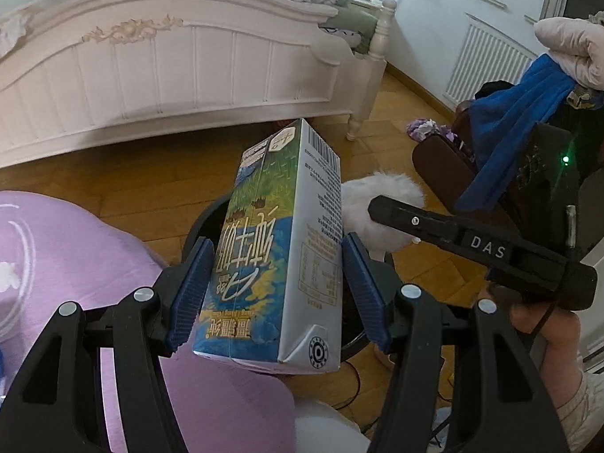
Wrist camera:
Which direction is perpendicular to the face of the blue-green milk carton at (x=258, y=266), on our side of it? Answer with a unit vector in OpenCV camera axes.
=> (-0.55, -0.45, -0.71)
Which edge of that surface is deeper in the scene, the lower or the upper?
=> the upper edge
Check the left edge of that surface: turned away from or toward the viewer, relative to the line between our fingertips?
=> away from the viewer
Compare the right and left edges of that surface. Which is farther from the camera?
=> the left edge
